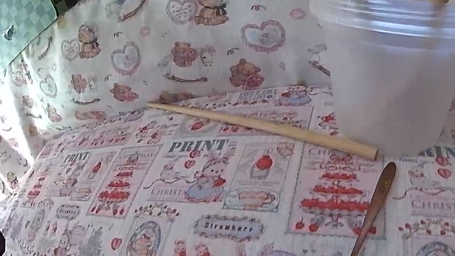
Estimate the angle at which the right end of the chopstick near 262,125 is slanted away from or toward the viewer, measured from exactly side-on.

Toward by 40 degrees

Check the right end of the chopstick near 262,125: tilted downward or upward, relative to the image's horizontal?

Down

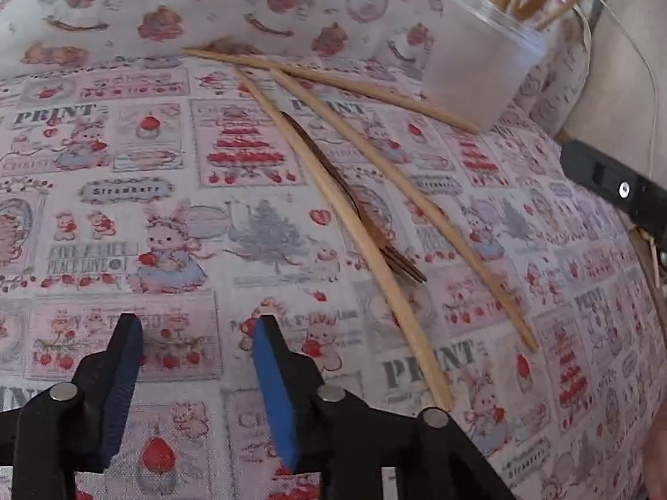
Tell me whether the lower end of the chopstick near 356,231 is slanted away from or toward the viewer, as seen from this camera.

Toward

